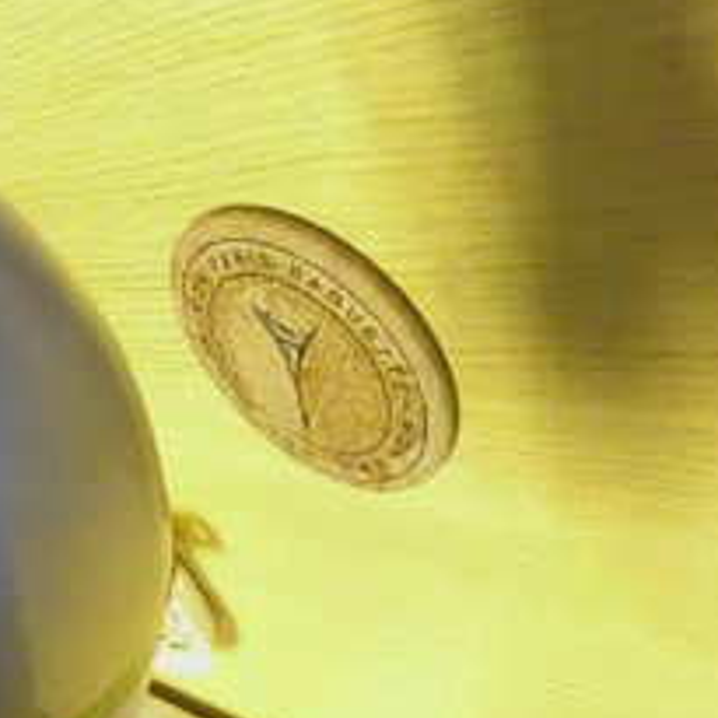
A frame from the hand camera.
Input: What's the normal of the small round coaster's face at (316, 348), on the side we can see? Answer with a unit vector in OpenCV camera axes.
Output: (-0.52, 0.62, -0.58)
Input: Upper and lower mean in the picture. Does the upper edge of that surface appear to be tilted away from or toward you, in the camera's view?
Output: toward me
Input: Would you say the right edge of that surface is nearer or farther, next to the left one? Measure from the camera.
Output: nearer
